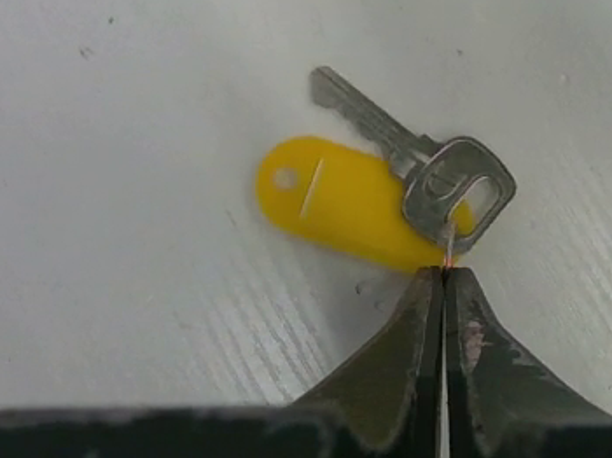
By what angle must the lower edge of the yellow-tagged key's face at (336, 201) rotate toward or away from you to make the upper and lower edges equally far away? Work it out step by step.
Normal (right, down, forward): x=-0.16, y=-0.03, z=-0.99
Result: turn it away from me by 4°

